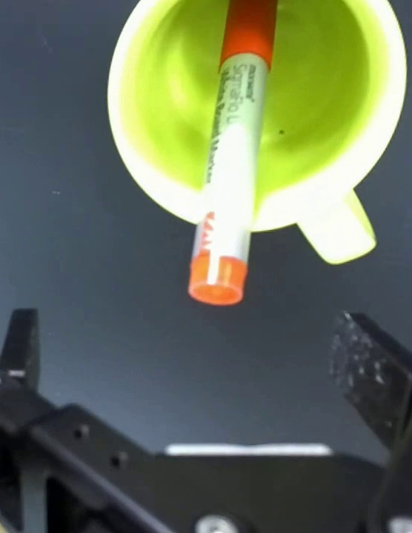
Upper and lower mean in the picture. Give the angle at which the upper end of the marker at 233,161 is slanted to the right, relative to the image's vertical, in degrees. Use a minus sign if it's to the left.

7

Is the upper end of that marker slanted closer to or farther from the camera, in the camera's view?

Farther from the camera.

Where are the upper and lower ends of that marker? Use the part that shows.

252,0 and 216,305

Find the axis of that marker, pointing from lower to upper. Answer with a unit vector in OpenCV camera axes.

(0.11, -0.91, 0.40)

